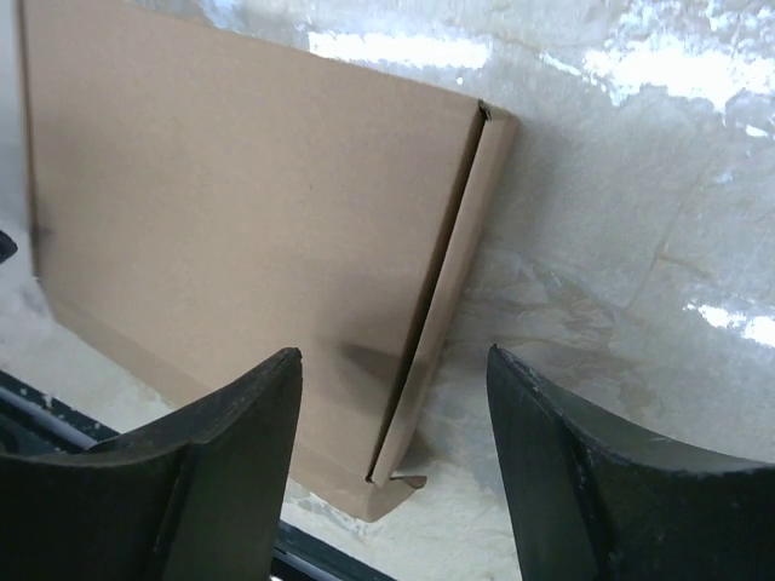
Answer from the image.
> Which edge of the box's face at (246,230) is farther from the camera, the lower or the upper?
lower
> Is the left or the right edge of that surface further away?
left
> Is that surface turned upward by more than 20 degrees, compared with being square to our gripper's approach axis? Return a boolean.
true
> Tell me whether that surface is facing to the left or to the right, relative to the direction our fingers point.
left
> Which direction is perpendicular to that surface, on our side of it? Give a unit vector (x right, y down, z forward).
[-0.46, 0.26, -0.85]
